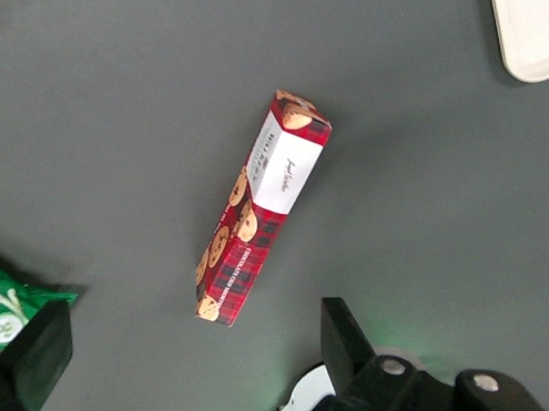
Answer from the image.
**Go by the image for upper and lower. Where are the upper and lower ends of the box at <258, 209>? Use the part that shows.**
<308, 100> and <206, 320>

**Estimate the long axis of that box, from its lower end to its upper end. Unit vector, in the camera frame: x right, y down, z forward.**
[0.40, -0.84, -0.37]

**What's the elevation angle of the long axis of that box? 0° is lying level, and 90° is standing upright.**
1 deg.

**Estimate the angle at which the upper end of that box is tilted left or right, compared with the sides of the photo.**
Right by 25 deg.

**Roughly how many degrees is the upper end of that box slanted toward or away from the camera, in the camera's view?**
Toward the camera by 25 deg.

